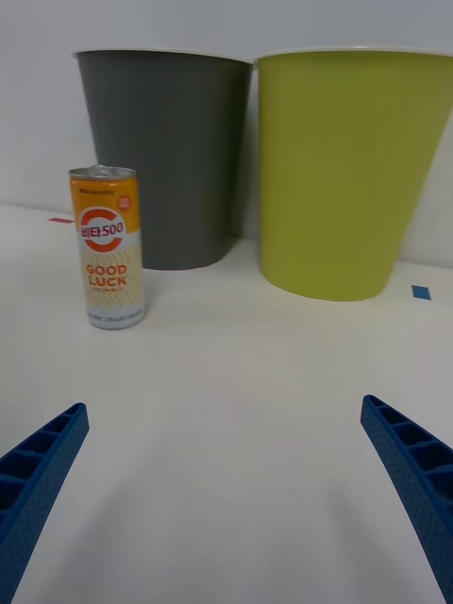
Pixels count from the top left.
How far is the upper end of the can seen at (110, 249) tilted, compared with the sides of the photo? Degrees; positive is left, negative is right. 6
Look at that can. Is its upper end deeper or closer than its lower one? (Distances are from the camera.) closer
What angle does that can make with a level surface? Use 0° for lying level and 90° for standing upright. 89°
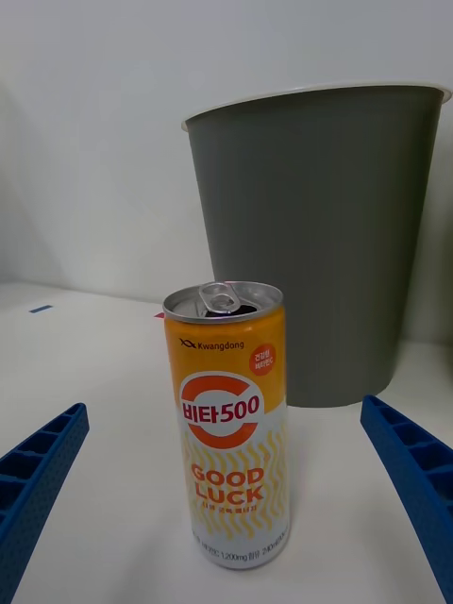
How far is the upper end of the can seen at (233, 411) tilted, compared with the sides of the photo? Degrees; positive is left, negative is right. 3
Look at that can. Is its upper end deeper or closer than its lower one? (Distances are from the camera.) closer
